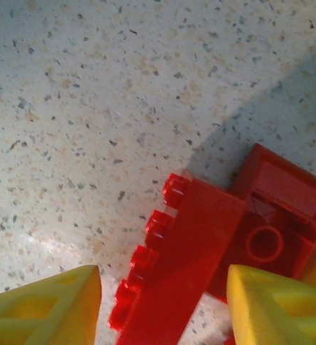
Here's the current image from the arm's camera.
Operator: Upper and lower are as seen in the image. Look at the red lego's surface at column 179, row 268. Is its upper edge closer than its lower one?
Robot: yes
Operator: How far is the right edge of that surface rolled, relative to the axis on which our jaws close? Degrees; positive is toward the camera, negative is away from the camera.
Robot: 0
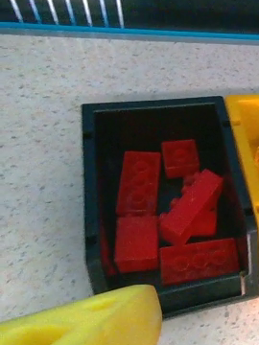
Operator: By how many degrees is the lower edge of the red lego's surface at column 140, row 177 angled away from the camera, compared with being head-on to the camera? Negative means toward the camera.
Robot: -27
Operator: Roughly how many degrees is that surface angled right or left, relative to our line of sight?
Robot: 2 deg left
